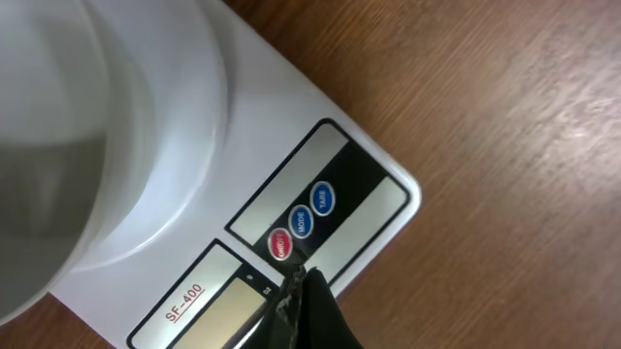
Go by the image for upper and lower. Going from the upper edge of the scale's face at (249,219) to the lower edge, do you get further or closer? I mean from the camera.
Further
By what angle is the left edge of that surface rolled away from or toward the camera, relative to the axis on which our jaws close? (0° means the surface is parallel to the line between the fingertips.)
Toward by 3°
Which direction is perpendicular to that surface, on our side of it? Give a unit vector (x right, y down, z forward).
[0.05, 0.13, -0.99]
